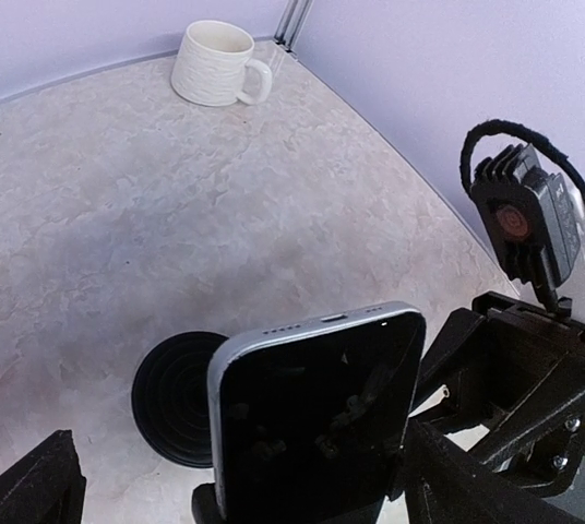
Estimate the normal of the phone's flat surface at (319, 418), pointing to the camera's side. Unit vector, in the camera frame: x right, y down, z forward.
(0.43, 0.22, -0.87)
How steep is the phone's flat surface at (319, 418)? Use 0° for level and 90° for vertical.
42 deg
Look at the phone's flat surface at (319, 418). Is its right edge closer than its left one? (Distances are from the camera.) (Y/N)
N
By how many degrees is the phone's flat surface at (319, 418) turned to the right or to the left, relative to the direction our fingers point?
18 deg right
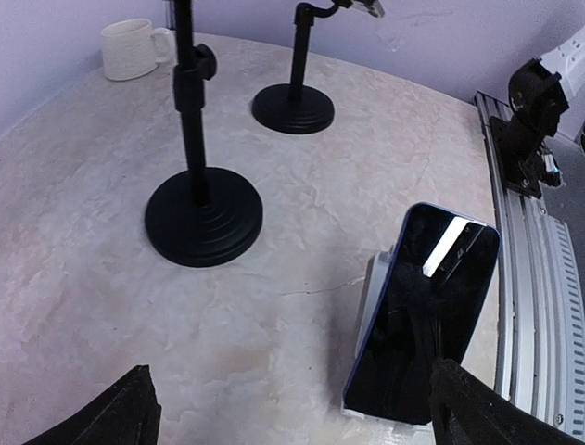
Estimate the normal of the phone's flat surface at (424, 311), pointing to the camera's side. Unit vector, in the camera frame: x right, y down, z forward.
(-0.10, -0.04, -0.99)
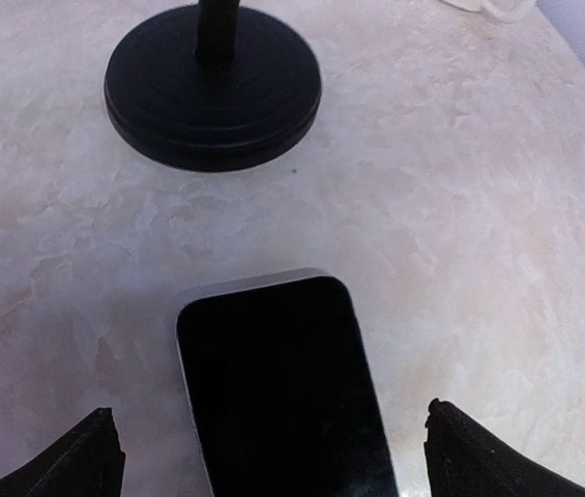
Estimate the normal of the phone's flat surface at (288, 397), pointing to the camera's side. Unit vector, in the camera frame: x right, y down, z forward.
(0.22, -0.32, -0.92)
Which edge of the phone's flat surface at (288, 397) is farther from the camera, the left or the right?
Right
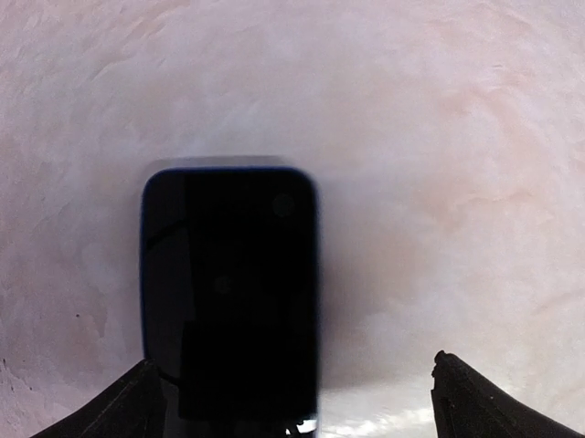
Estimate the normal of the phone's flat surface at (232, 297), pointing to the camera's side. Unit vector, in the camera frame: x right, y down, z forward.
(0.06, -0.10, -0.99)
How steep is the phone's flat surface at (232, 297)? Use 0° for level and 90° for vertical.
2 deg
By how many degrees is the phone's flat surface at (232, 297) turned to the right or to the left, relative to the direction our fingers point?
5 deg right
